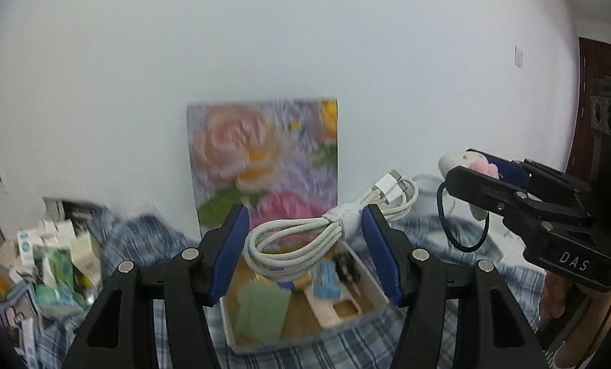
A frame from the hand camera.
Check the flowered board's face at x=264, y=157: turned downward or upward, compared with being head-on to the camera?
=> Downward
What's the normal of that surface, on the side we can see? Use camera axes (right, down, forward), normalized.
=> (0.21, 0.26, -0.94)
